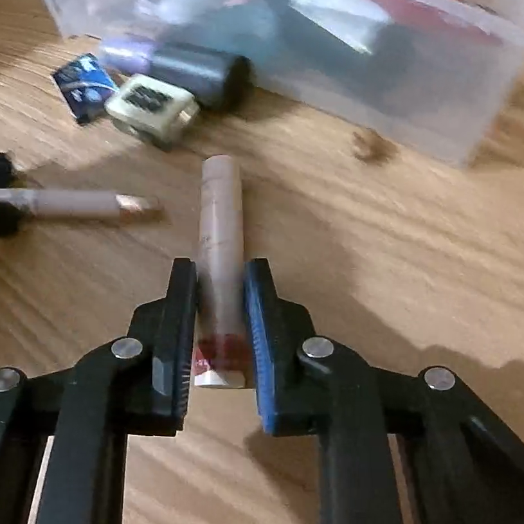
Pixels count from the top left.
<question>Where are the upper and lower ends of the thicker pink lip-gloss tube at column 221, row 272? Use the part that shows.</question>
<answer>column 220, row 155 and column 222, row 389</answer>
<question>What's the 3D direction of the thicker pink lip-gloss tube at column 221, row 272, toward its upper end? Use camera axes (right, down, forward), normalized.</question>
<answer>(-0.07, -0.86, 0.51)</answer>
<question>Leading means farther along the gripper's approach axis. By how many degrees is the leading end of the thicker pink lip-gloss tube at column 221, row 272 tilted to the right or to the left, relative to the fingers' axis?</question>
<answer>0 degrees</answer>
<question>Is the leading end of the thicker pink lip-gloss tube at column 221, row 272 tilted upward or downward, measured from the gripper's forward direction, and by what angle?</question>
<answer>up by 32 degrees</answer>
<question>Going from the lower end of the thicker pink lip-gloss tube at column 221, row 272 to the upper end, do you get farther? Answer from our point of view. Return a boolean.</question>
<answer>true</answer>
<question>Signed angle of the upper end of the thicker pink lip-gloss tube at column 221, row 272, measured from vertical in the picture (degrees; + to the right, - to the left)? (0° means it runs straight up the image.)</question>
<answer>0</answer>
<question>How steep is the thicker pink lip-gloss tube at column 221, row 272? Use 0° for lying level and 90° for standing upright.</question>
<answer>7 degrees</answer>
